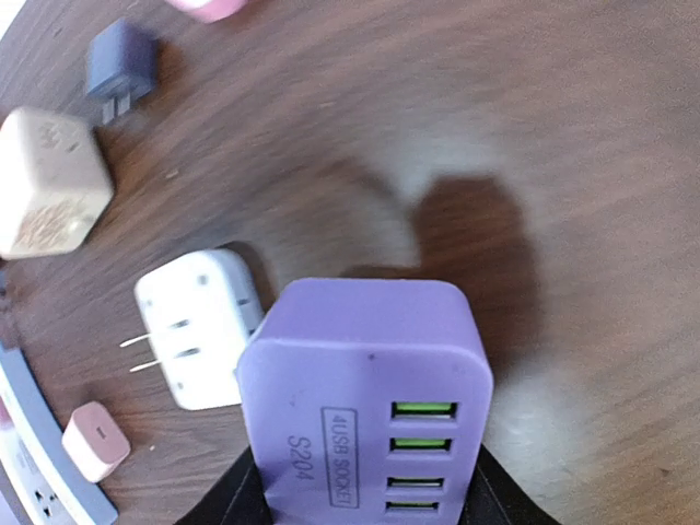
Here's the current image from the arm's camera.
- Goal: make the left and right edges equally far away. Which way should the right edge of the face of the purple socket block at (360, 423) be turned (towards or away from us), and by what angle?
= turn it 6° away from us
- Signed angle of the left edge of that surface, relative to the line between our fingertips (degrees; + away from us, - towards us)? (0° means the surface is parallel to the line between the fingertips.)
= 5
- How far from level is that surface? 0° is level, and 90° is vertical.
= 12°
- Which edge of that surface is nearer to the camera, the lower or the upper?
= the upper edge
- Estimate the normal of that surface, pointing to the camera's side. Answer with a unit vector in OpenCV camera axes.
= (-0.11, 0.21, -0.97)
